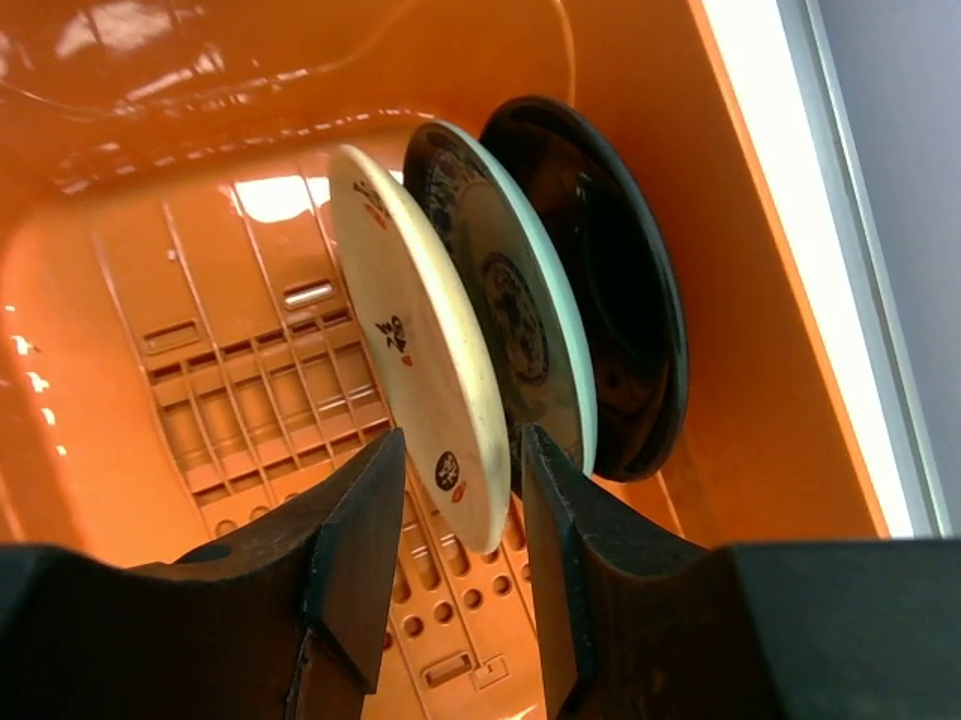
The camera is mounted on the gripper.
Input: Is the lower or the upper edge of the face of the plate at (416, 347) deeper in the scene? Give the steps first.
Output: Normal (right, down, forward): [-0.89, 0.31, -0.34]
Result: Lower.
